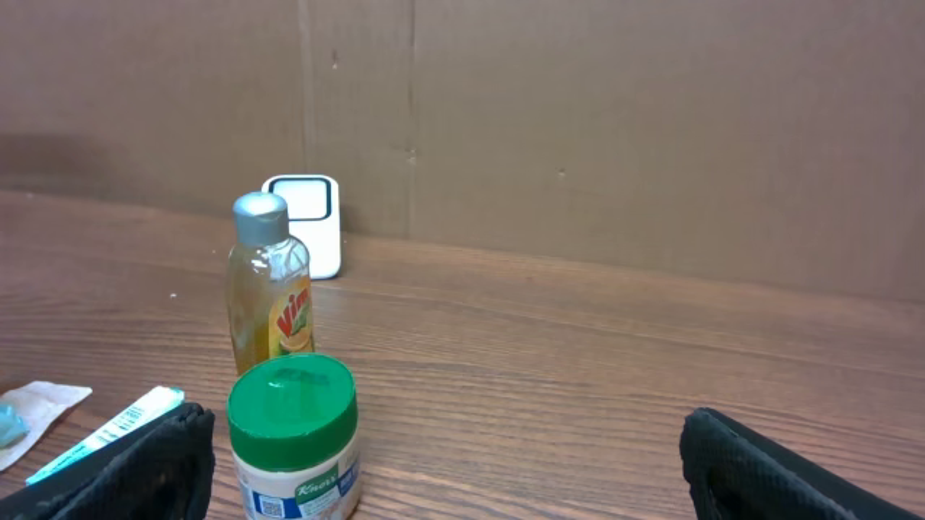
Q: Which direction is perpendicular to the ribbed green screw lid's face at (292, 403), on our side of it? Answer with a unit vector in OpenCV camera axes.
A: (0.07, -0.90, -0.44)
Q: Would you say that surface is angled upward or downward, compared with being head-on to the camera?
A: upward
